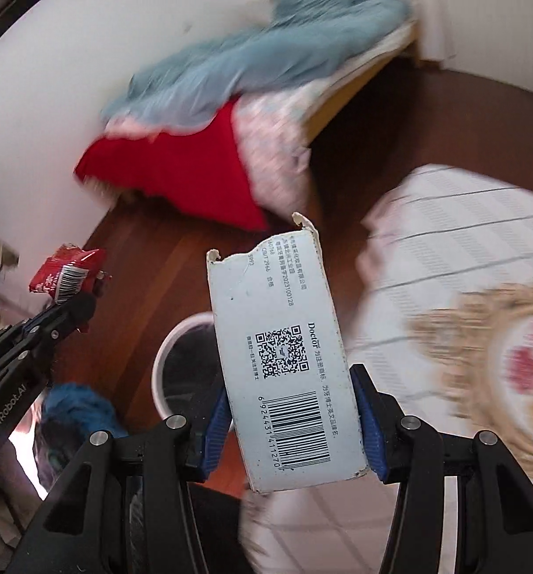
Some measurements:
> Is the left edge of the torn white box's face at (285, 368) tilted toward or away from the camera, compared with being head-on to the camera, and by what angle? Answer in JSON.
{"direction": "away", "degrees": 6}
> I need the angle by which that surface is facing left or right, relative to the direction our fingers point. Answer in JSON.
{"direction": "left", "degrees": 6}
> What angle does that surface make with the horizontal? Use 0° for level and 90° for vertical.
18 degrees
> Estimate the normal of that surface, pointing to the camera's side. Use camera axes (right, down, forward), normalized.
[-0.17, -0.31, -0.94]
